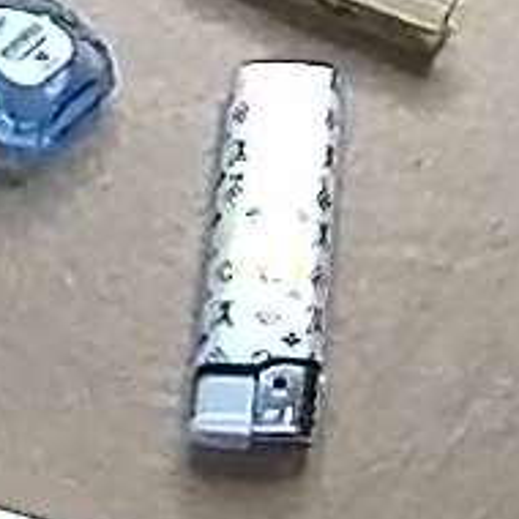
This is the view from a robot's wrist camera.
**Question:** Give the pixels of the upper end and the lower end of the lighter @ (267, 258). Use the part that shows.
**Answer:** (289, 61) and (243, 453)

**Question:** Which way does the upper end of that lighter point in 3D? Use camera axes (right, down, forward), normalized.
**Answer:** x=0.09, y=-0.92, z=0.38

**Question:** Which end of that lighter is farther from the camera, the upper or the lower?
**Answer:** The upper end

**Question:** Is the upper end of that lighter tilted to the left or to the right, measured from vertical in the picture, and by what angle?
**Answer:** 7° to the right

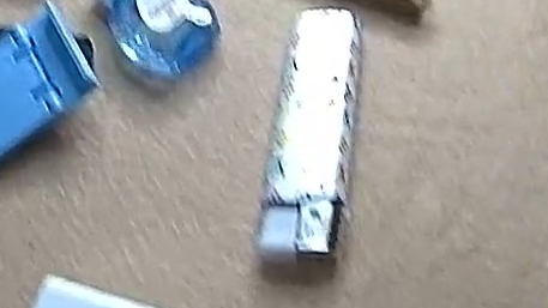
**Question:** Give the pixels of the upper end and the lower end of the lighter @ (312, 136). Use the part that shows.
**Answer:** (328, 7) and (295, 265)

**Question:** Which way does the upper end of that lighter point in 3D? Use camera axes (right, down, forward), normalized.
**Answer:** x=0.14, y=-0.87, z=0.47

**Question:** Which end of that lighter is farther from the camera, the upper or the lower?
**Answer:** The upper end

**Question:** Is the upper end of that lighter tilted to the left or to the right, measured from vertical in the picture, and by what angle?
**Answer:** 7° to the right

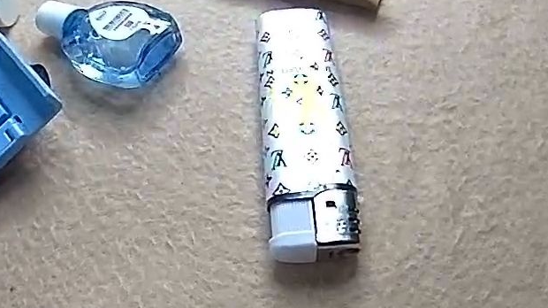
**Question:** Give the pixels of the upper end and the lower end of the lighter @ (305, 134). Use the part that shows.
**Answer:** (283, 8) and (322, 261)

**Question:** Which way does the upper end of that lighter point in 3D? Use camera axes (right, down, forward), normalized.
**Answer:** x=-0.09, y=-0.84, z=0.54

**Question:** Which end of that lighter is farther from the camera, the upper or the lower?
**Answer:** The upper end

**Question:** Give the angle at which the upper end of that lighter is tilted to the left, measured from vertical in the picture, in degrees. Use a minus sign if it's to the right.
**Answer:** 9

